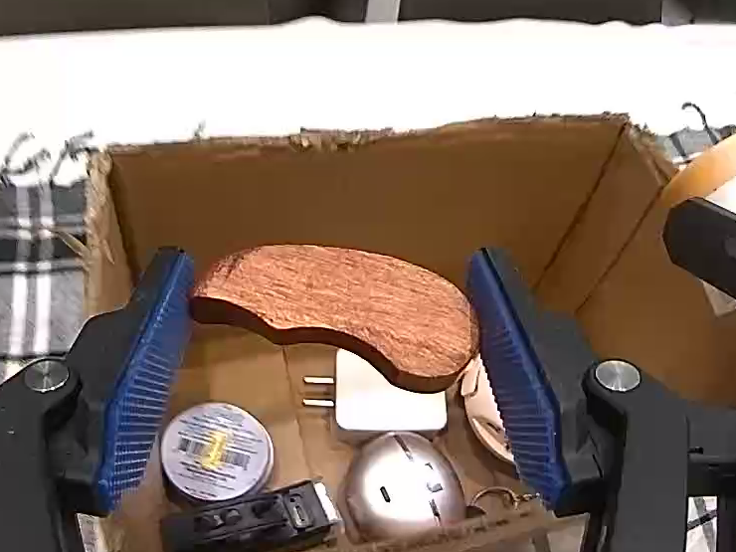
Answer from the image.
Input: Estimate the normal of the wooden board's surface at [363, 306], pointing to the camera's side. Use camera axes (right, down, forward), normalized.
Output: [0.08, -0.44, -0.90]
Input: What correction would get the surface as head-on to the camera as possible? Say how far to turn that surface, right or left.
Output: Turn it 4° left
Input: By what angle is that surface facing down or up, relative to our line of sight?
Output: 23° up
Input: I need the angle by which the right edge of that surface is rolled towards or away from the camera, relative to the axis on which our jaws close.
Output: 1° away from the camera
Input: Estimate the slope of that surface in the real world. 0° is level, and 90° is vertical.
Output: 11°
